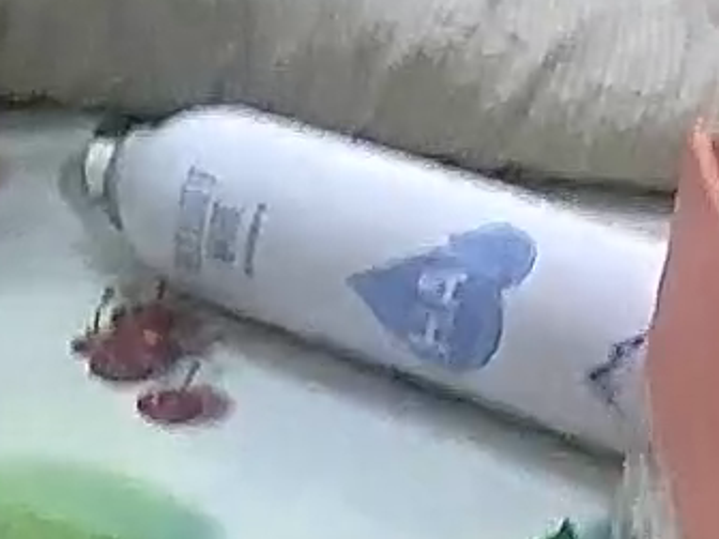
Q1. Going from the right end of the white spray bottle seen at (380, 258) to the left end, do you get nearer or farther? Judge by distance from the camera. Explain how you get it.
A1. Ends: left (87, 160); right (668, 368)
Axis, right to left (right, down, forward): [-0.85, -0.30, 0.43]
Result: farther

